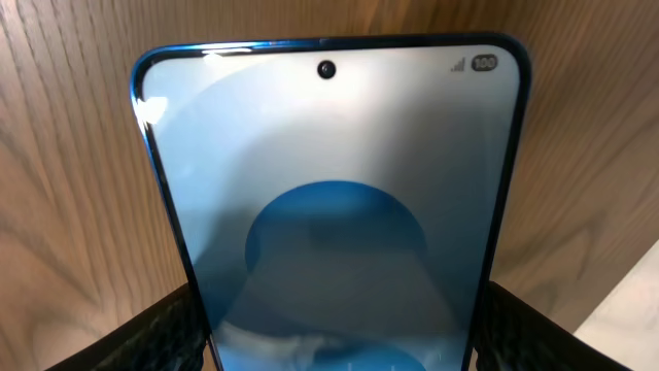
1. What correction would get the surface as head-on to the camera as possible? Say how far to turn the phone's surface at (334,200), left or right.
turn it 2 degrees right
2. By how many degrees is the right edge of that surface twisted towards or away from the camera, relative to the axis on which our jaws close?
2 degrees towards the camera
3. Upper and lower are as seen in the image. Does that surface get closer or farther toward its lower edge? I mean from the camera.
farther
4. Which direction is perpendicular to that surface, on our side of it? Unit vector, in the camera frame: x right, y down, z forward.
(-0.04, 0.34, -0.94)
